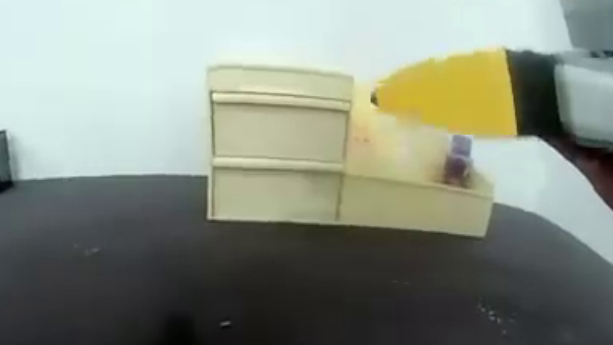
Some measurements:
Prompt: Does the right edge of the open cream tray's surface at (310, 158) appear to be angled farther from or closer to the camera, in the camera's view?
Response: farther

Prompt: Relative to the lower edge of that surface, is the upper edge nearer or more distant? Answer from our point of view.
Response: nearer

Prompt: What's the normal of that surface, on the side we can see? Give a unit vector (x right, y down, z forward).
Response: [0.22, 0.23, -0.95]

